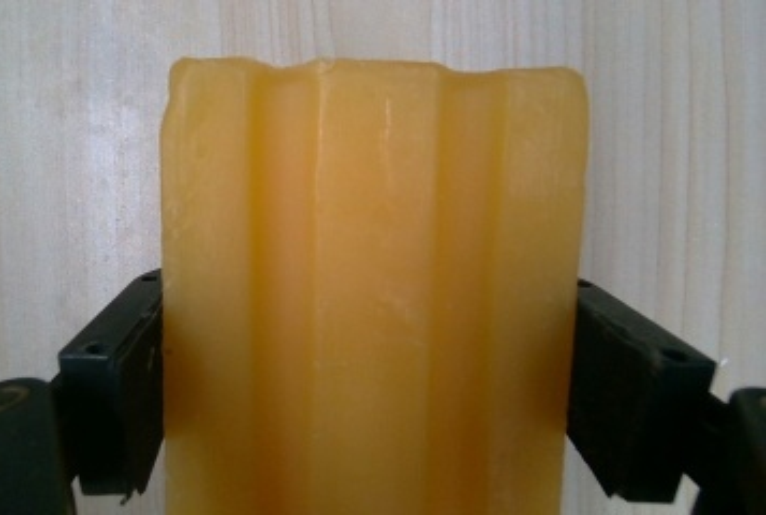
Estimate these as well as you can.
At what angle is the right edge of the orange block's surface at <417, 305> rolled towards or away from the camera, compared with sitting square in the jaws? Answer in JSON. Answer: {"direction": "away", "degrees": 5}
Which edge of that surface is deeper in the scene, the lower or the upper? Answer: lower
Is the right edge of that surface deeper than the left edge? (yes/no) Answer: yes
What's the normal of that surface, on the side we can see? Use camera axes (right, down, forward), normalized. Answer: (0.24, 0.07, -0.97)
